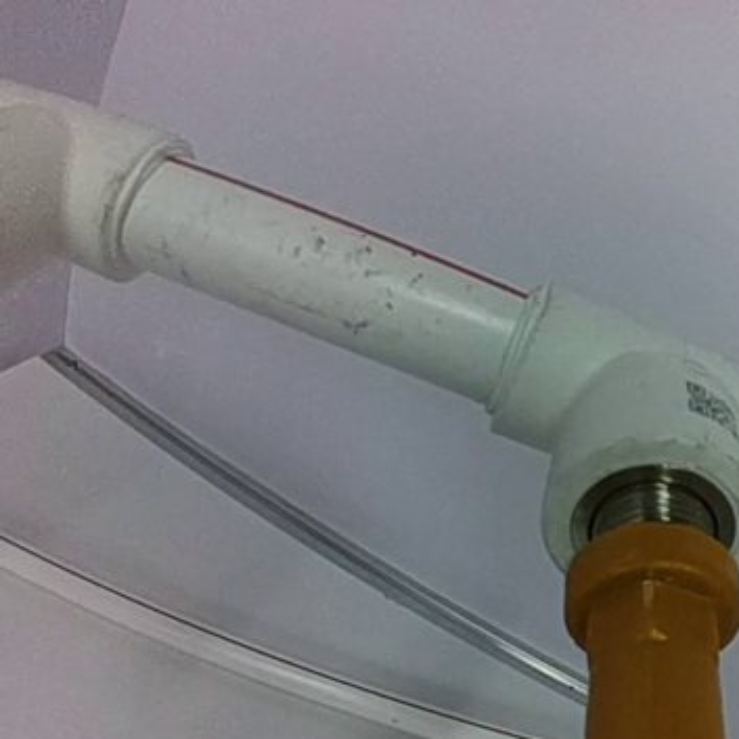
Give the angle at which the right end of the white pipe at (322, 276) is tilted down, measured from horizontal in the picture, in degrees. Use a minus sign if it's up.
22
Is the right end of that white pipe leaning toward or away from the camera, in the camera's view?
toward
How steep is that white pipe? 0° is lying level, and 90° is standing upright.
0°
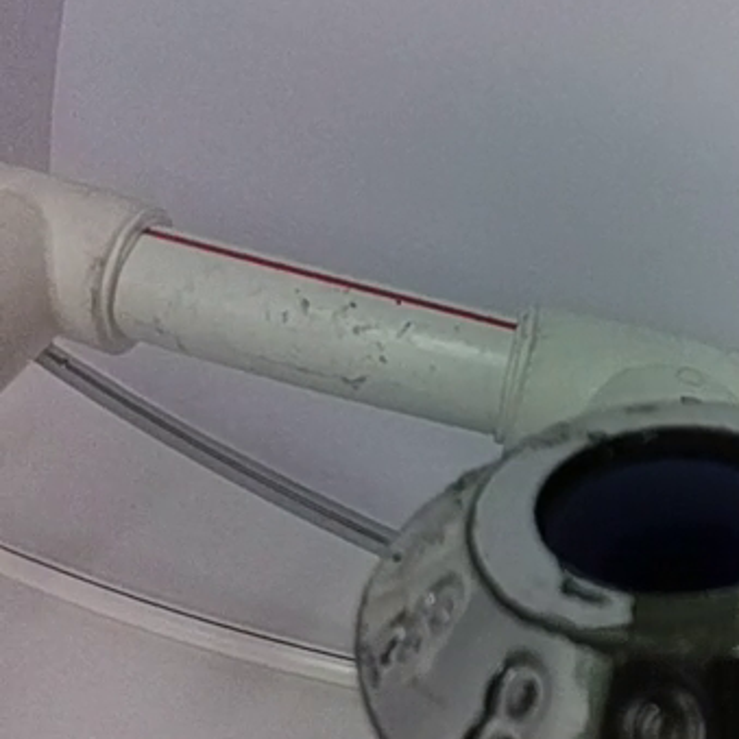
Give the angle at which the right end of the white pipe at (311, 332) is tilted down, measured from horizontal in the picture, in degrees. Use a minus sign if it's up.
16
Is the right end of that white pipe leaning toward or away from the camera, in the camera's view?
toward
